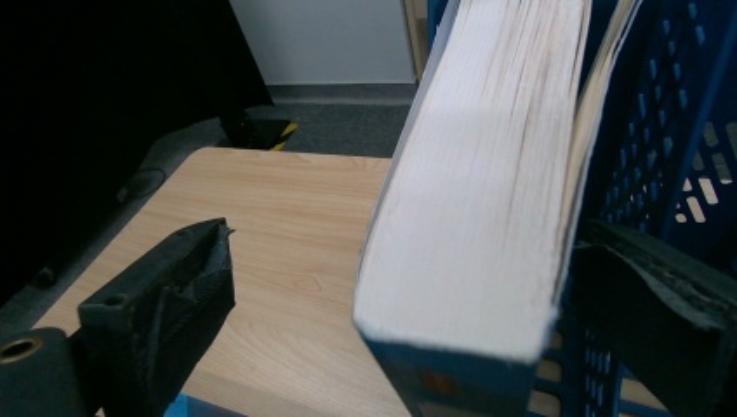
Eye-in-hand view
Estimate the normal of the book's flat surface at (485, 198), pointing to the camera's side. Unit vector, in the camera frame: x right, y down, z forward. x=-0.22, y=-0.64, z=-0.74
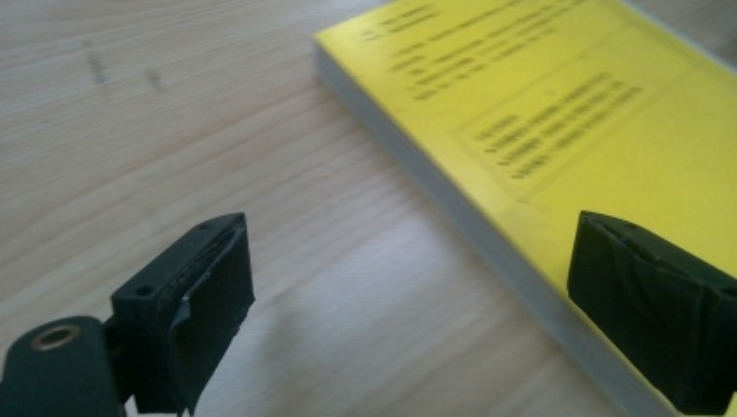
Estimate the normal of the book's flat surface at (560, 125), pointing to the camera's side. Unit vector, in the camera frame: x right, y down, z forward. x=0.05, y=-0.44, z=-0.89
